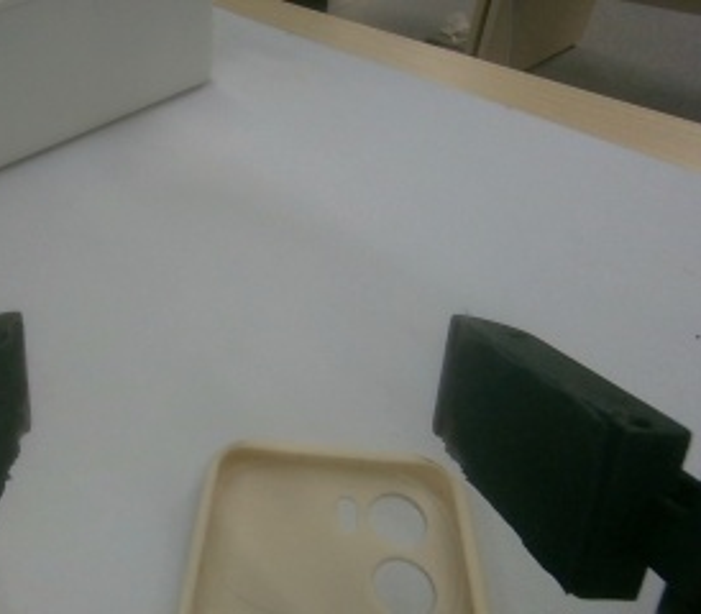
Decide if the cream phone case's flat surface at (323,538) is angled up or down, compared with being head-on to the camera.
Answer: Up.
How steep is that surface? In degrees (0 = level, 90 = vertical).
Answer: 1°.
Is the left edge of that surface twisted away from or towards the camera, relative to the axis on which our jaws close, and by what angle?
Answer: 7° away from the camera.
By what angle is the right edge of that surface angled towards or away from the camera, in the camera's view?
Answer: 5° away from the camera.
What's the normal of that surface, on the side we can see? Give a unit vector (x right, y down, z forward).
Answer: [0.10, -0.69, -0.72]
